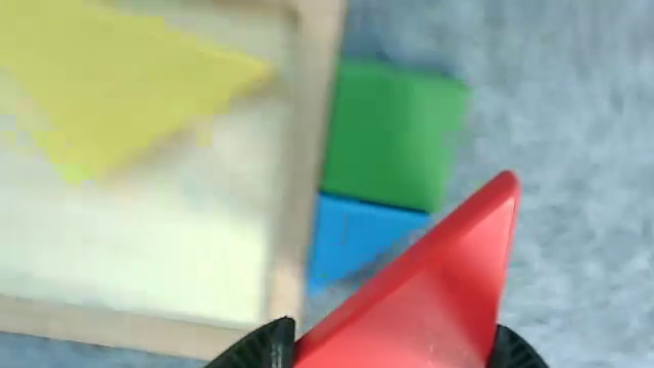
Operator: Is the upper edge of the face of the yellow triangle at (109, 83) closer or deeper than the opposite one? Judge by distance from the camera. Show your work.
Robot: Normal (right, down, forward): x=-0.03, y=0.32, z=-0.95
Result: Closer
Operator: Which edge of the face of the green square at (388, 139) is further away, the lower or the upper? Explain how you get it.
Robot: Normal (right, down, forward): x=-0.05, y=0.34, z=-0.94
Result: The lower edge
